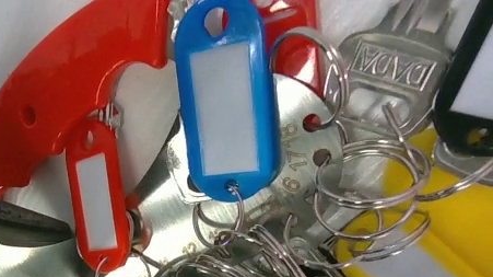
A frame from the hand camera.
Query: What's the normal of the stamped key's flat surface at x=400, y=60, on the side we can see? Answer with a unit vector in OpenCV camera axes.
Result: x=-0.26, y=0.07, z=-0.96
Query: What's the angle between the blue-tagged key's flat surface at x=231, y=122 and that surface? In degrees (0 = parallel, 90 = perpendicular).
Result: 0°.
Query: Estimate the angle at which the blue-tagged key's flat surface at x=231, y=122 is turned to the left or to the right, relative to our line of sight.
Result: 16° to the left.
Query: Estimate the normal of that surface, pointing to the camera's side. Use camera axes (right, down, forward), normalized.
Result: x=-0.25, y=0.06, z=-0.97
